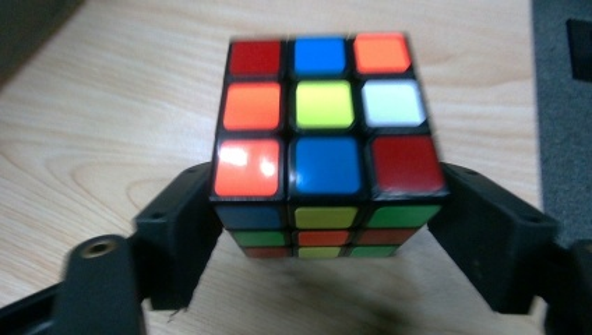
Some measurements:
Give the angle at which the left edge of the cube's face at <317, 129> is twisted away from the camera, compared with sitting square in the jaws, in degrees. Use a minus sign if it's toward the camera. 2
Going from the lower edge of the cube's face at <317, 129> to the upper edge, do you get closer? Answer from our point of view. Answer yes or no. no
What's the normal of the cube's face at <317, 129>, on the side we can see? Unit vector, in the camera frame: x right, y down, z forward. (-0.02, -0.43, -0.90)
